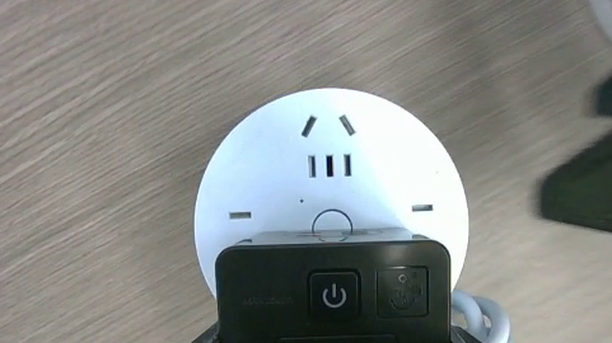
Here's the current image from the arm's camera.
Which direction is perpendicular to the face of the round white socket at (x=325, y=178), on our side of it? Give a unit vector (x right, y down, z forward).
x=-0.04, y=-0.07, z=-1.00

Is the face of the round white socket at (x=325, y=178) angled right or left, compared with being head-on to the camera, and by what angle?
0°

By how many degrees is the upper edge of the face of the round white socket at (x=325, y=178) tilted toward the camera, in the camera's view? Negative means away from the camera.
-3

